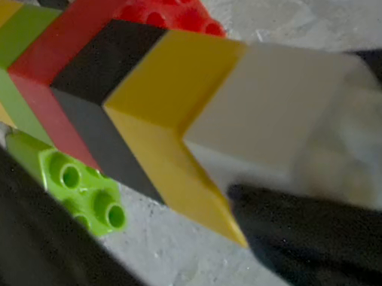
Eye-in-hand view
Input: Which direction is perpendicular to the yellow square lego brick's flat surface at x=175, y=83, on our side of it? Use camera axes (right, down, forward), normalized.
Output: [-0.43, -0.64, -0.63]
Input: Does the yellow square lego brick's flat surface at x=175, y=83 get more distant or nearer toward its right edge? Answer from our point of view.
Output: nearer
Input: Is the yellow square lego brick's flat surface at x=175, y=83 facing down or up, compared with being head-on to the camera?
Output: up
